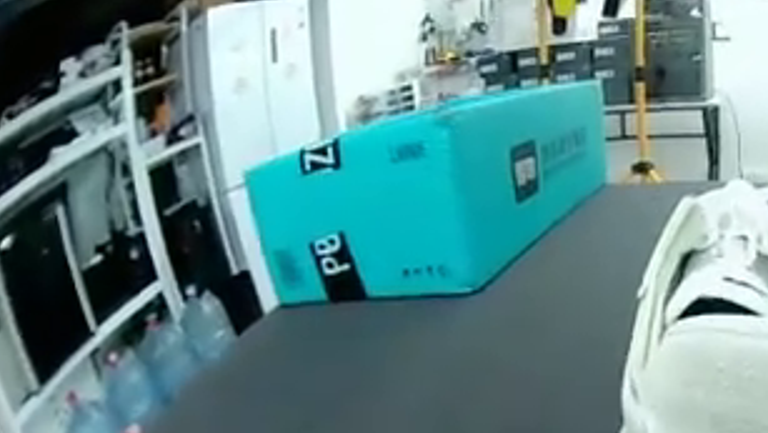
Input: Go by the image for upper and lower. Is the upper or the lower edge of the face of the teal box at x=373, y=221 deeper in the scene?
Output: lower
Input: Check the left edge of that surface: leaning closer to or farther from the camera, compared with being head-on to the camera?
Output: farther
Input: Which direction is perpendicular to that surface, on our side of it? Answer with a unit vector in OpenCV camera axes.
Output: [-0.60, 0.31, -0.74]
